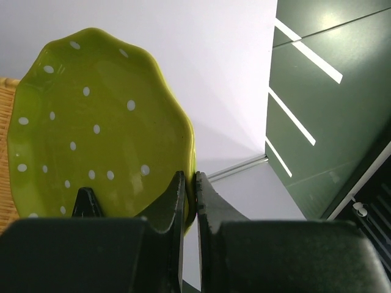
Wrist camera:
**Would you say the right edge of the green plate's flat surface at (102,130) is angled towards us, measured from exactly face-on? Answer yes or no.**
Yes.

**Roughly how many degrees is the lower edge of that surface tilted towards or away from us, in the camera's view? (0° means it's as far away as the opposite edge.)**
2 degrees away.

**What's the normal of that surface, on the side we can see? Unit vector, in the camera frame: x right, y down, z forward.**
x=-0.44, y=0.07, z=-0.89

